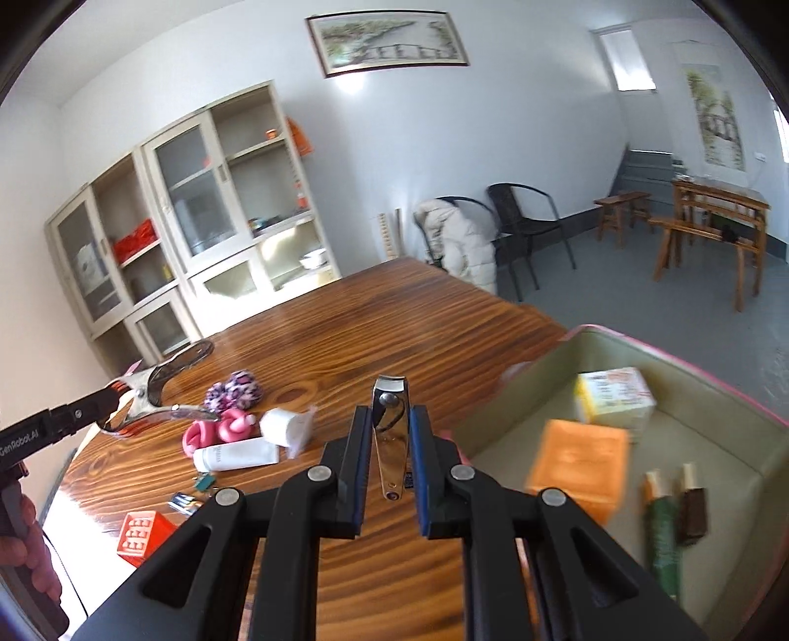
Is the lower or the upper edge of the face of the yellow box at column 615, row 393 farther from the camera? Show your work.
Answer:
Normal (right, down, forward): [-0.28, -0.85, -0.46]
Result: the upper edge
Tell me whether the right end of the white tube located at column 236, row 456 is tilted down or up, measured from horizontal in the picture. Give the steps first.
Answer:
Ends: right column 279, row 448; left column 193, row 462
Result: up
